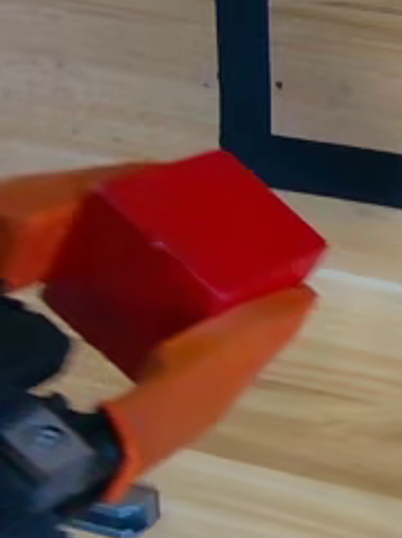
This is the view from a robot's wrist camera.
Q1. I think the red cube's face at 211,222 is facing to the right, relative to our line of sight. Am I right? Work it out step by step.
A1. Normal (right, down, forward): (0.31, -0.64, -0.71)
Result: yes

